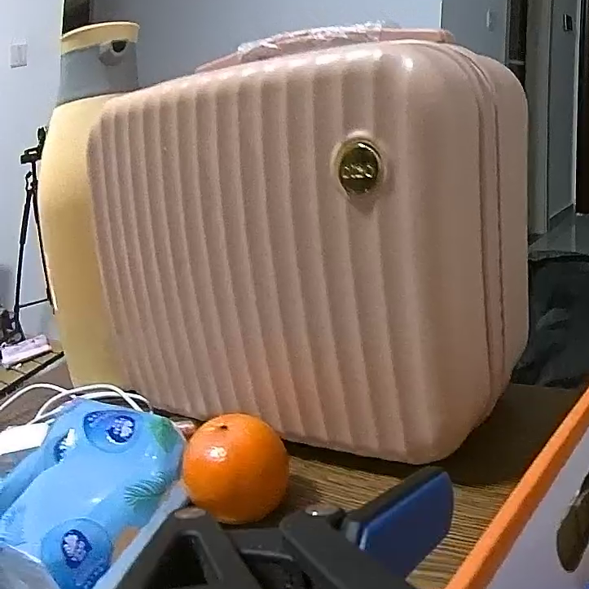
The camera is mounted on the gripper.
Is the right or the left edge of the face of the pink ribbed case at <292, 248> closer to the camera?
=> The right edge.
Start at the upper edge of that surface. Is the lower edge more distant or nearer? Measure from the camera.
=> More distant.
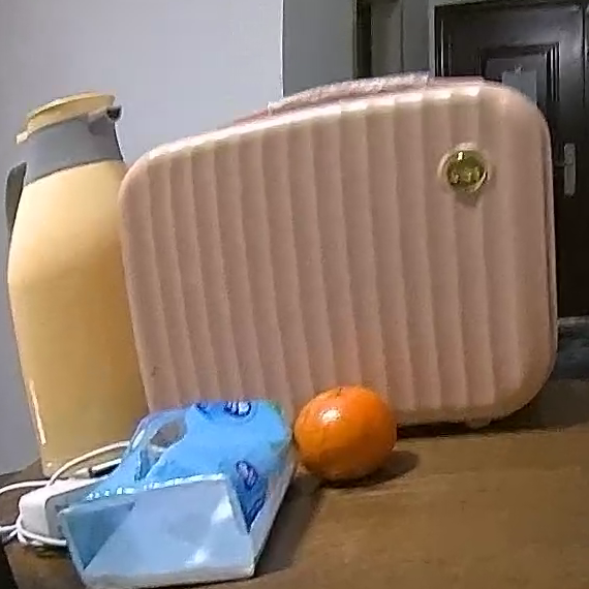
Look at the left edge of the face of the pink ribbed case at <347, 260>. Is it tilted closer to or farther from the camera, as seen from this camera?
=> Farther from the camera.
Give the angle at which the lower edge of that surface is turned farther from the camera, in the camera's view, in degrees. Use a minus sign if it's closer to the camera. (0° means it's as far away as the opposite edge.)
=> 6
